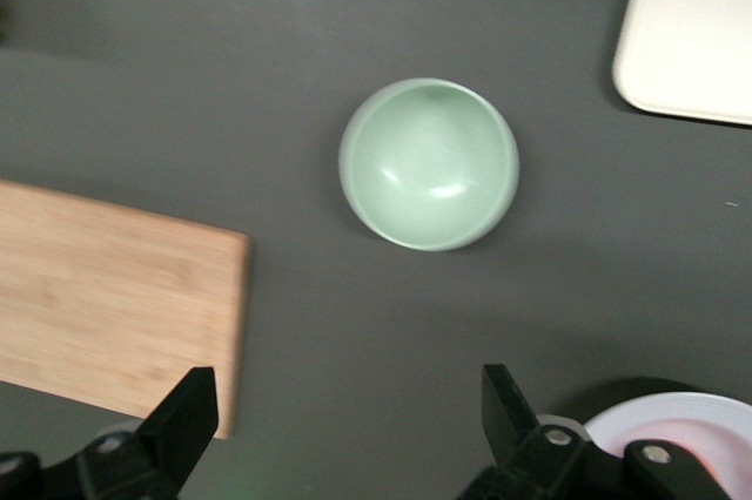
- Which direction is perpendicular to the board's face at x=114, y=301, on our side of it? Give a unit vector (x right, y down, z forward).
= [-0.15, 0.28, -0.95]
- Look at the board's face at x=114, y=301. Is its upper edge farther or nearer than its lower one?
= Nearer.
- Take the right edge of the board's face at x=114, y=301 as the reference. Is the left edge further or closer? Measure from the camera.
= Further.
